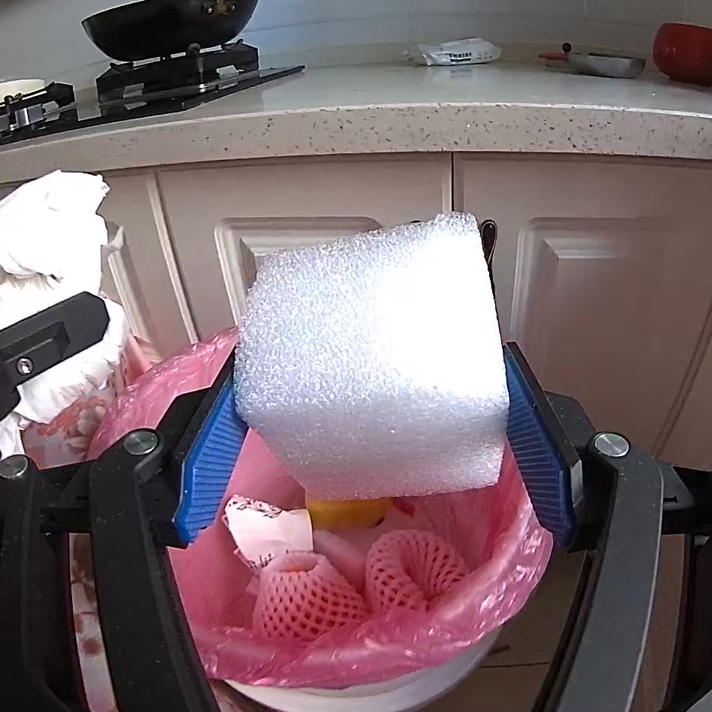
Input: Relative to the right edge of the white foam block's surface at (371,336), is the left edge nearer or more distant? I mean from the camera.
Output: More distant
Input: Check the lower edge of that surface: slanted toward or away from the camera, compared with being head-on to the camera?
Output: Toward the camera
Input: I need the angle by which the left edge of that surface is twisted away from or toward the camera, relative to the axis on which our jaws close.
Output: 15° away from the camera
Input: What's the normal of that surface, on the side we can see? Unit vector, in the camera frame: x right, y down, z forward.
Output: [-0.28, -0.49, -0.82]
